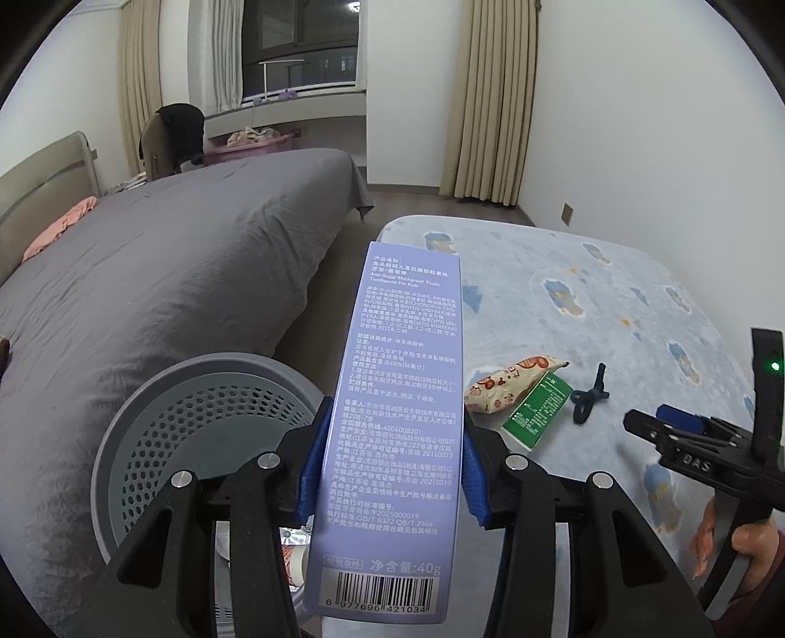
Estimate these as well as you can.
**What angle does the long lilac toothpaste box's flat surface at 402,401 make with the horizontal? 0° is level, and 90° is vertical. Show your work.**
Normal (right, down, forward): [0.09, -0.56, -0.82]
Up: [0.04, -0.74, -0.67]
Result: 14°

